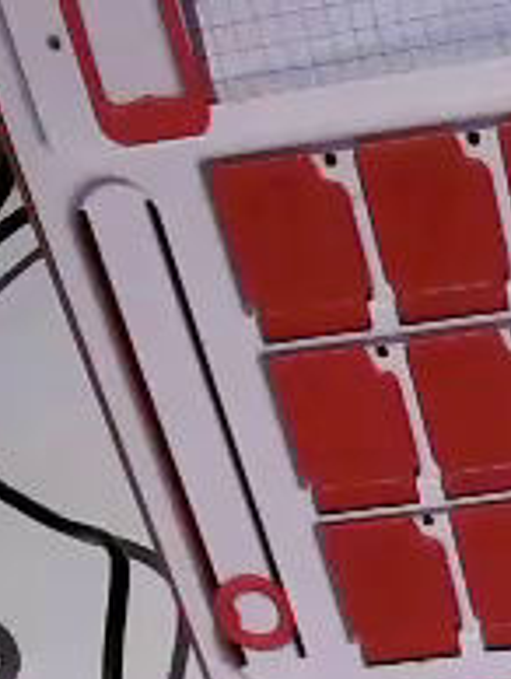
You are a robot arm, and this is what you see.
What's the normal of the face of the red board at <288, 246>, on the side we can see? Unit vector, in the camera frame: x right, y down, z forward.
[-0.32, 0.19, -0.93]

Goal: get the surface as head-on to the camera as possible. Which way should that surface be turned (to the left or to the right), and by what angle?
Turn it 17° right

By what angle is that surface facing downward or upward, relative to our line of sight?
8° down

